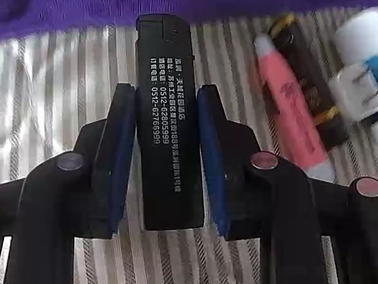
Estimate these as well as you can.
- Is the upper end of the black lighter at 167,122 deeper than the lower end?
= yes
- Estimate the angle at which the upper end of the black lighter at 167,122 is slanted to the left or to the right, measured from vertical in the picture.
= 4° to the left
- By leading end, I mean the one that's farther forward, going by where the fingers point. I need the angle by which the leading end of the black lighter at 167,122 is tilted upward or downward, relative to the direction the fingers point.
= 43° upward
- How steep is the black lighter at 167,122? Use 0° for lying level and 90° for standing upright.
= 1°
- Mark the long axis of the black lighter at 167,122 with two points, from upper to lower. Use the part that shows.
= 159,13 and 174,230
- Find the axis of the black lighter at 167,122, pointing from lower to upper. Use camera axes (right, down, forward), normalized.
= (-0.09, -0.98, 0.16)
